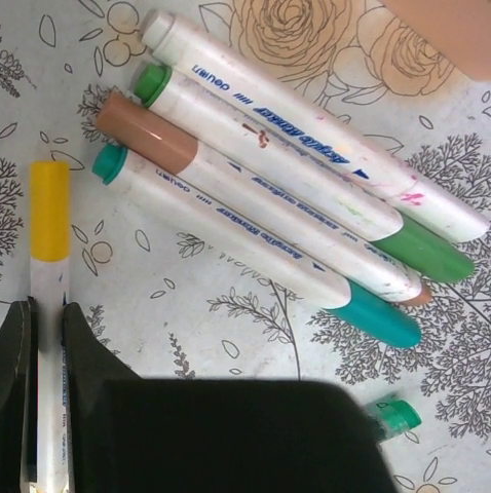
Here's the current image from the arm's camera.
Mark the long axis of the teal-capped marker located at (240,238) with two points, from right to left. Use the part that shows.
(418,342) and (97,156)
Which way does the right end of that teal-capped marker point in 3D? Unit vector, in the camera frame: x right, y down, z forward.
(0.76, 0.47, 0.45)
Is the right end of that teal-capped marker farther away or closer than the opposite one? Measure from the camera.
farther away
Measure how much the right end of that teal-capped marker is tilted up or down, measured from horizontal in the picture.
30° down
